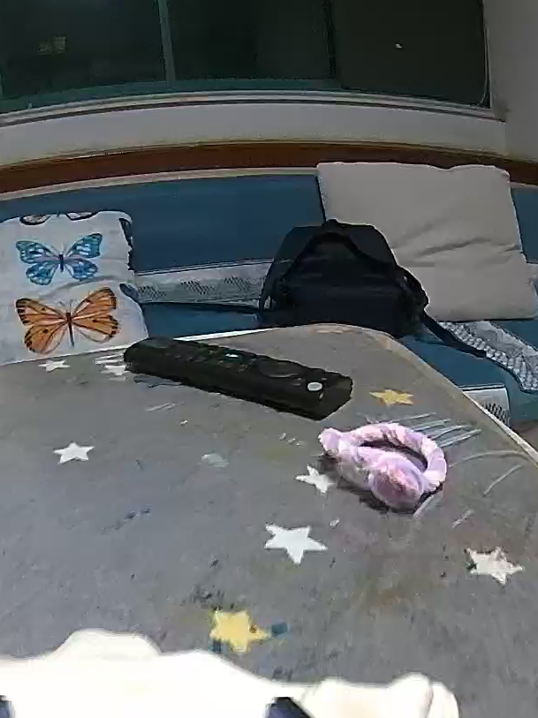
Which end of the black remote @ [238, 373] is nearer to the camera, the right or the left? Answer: Right
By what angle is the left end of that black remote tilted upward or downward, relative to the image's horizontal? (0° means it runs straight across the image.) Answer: 14 deg up
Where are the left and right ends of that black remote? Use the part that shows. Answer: [126, 348] and [350, 403]
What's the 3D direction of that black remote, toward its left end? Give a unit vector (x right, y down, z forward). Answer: [-0.83, -0.18, 0.53]
